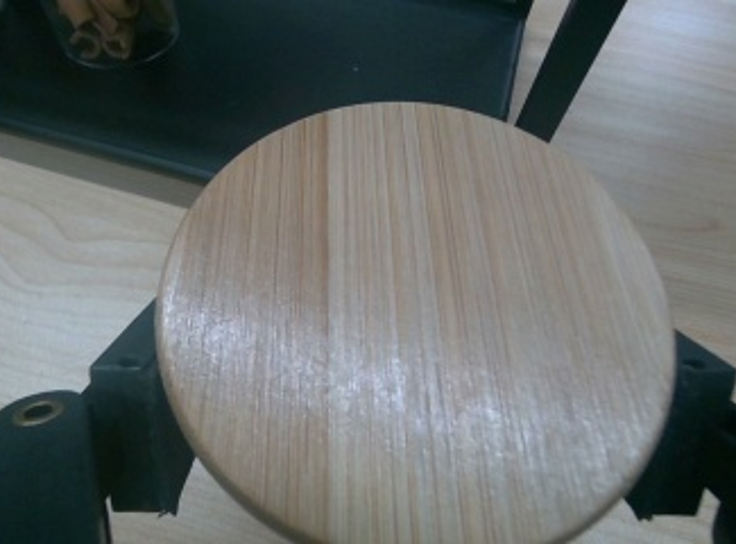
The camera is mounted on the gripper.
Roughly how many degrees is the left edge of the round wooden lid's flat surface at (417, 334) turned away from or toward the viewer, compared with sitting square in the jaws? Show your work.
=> Normal (right, down, forward): x=0.04, y=-0.48, z=-0.88
Line between the fingertips: x=1.00, y=0.01, z=0.07
Result: 1° away from the viewer
